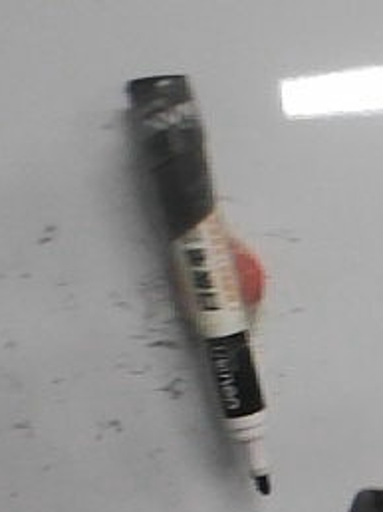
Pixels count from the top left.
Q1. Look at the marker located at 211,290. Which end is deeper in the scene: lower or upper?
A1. lower

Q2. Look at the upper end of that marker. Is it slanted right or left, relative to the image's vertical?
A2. left

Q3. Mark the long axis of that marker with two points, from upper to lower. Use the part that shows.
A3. 153,76 and 265,494

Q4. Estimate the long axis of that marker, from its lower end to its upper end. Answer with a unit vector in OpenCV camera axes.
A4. (-0.24, -0.96, -0.16)

